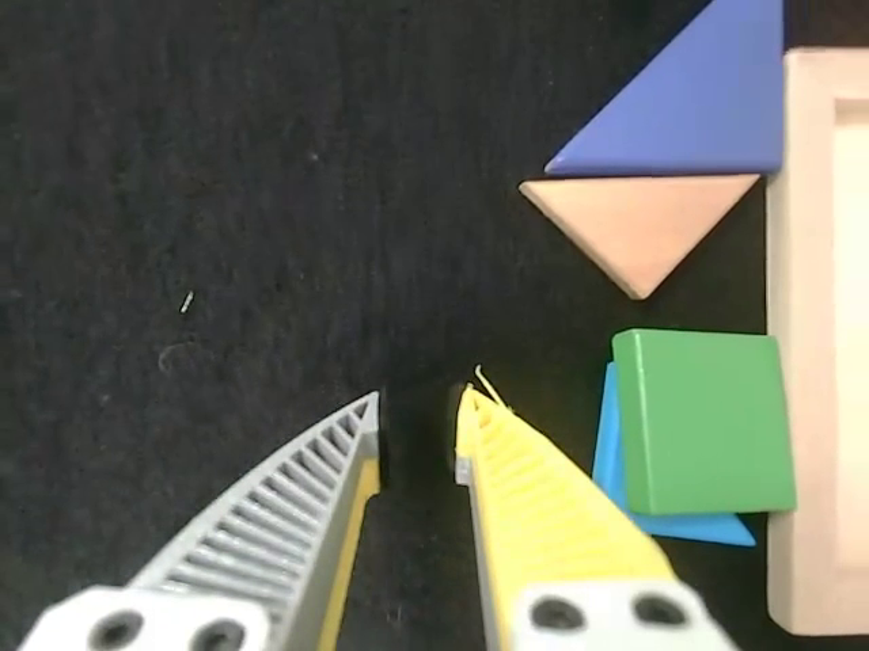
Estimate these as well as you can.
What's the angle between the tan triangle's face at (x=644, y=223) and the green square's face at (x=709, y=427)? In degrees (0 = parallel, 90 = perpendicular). 15 degrees.
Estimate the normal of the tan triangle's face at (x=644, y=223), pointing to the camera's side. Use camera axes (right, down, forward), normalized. (0.00, 0.04, -1.00)
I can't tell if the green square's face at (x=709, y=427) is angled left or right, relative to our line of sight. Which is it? Right.
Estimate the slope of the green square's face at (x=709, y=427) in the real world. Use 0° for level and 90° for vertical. 14 degrees.
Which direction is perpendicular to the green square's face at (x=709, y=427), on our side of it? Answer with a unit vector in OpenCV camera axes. (0.21, -0.12, -0.97)
